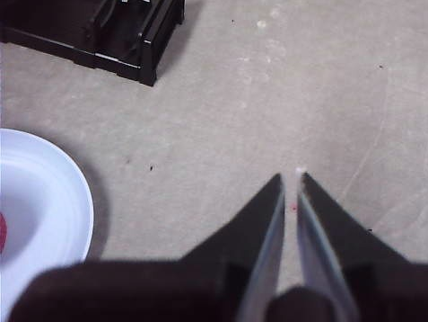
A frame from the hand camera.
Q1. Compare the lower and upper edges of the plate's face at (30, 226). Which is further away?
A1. upper

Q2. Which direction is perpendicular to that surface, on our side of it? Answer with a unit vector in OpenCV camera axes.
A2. [0.09, -0.40, -0.91]

